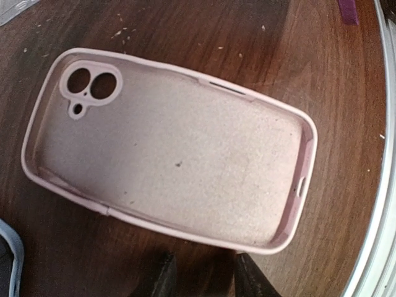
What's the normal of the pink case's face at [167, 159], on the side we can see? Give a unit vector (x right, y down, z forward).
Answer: [0.06, -0.11, -0.99]
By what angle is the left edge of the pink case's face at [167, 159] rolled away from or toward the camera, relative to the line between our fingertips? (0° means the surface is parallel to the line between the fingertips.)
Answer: toward by 6°
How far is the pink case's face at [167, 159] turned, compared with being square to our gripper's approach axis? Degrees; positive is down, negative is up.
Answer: -29
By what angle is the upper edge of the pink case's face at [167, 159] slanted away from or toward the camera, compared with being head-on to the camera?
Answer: away by 4°
